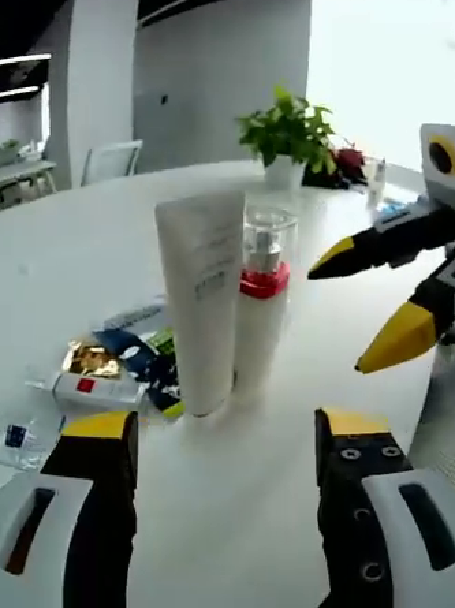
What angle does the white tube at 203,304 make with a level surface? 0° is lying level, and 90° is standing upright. 85°
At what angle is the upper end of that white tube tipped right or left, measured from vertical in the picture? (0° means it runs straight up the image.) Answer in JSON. {"direction": "left", "degrees": 3}
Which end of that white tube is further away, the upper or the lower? the lower end
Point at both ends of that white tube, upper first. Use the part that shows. 198,193 and 210,415
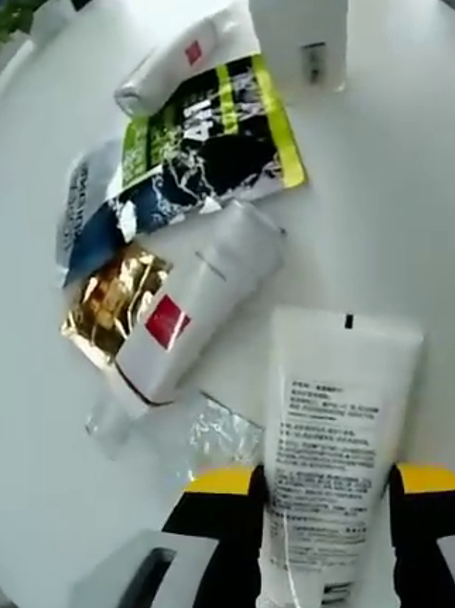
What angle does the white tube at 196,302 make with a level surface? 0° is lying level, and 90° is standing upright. 5°
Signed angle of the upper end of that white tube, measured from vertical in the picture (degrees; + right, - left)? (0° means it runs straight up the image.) 38
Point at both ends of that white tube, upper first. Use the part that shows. 269,218 and 131,393
